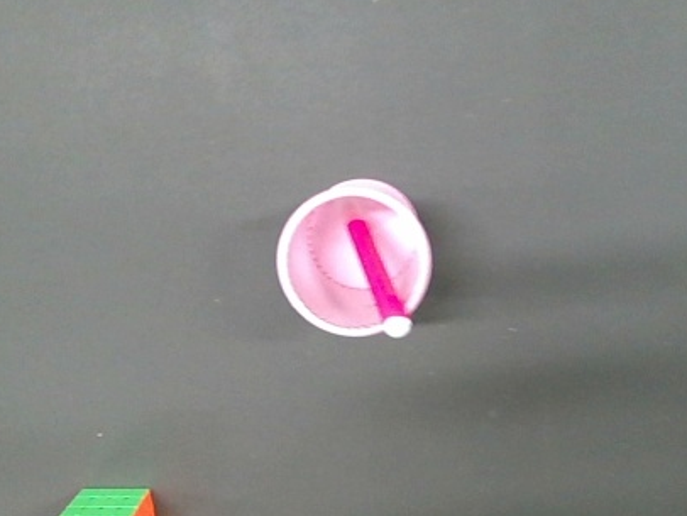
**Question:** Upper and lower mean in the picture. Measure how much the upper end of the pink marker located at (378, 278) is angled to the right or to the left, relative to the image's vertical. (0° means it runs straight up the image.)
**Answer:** 22 degrees left.

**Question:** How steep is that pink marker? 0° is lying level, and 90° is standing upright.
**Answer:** 47 degrees.

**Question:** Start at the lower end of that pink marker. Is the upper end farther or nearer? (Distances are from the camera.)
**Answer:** Farther.

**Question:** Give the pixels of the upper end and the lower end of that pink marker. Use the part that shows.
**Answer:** (354, 219) and (402, 337)

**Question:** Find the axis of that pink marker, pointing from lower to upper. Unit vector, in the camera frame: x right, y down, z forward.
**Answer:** x=-0.28, y=-0.73, z=0.63

